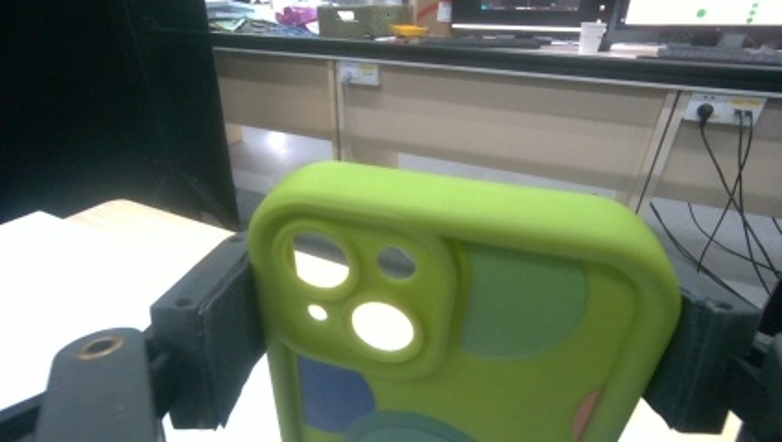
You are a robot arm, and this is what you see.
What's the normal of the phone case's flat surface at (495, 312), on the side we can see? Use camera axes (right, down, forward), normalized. x=-0.22, y=0.38, z=-0.90
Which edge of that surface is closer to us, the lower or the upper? Upper.
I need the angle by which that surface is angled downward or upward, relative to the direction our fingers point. Down by 5 deg.
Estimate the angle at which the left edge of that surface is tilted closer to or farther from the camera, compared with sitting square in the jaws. Farther by 13 deg.
